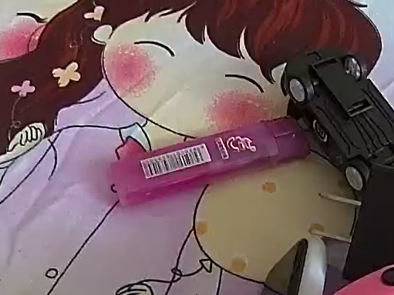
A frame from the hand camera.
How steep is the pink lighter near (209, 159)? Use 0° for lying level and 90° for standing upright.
1°
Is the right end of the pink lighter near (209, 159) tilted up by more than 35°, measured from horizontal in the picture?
No
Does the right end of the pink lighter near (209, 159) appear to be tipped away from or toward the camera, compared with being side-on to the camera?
Away
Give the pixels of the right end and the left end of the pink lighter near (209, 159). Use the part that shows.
(306, 132) and (114, 188)
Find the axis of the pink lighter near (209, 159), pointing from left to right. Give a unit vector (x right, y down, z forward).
[0.94, -0.26, 0.22]
